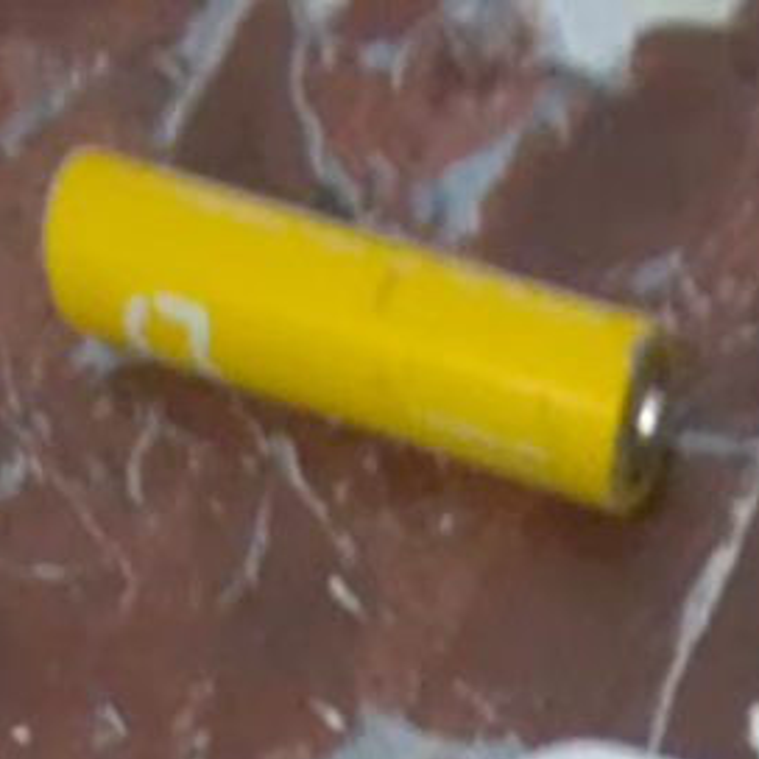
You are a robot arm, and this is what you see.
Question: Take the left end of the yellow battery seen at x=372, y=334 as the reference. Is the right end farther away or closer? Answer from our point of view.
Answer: Closer.

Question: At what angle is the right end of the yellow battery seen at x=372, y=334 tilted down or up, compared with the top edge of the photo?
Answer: 19° down.

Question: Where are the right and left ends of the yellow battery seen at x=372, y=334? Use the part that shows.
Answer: x=672, y=436 and x=47, y=225

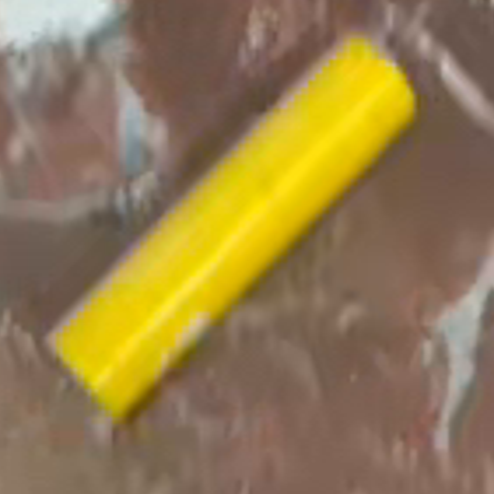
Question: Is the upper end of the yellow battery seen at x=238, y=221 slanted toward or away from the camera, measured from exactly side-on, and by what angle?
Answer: 9° away from the camera.

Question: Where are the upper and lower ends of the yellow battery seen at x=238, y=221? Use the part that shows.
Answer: x=392, y=64 and x=80, y=382

